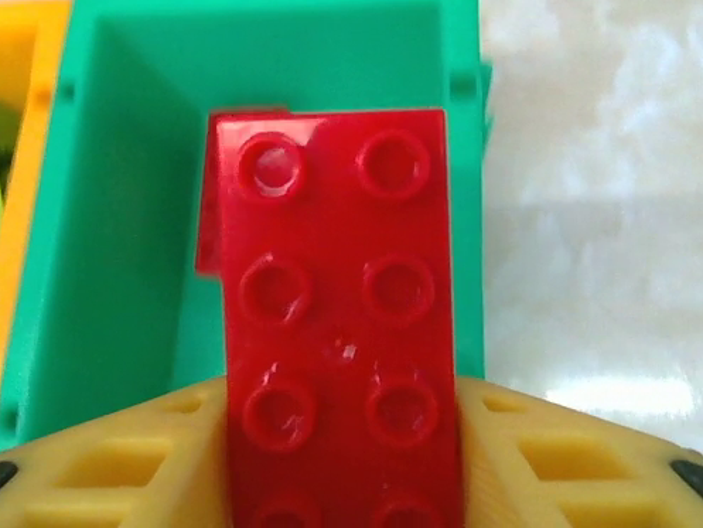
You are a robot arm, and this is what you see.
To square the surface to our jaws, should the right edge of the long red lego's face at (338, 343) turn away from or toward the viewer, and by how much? Turn it away from the viewer by 2°
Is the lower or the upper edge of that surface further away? Lower
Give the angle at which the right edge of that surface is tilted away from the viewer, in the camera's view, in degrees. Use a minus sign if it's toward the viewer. -2
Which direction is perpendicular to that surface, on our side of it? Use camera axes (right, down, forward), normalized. [-0.01, 0.13, -0.99]
